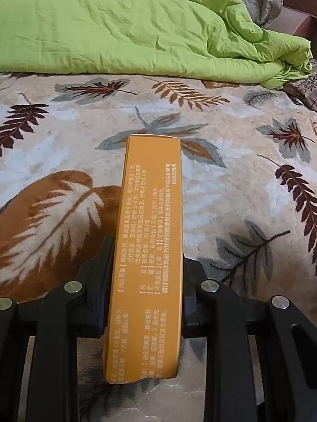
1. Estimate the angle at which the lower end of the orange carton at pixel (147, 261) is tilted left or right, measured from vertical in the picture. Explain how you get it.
Ends: lower (139, 385); upper (153, 135)
Result: 3 deg left
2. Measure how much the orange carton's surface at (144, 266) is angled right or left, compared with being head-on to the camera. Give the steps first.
Normal (right, down, forward): (0.05, -0.39, -0.92)
Result: 0 deg
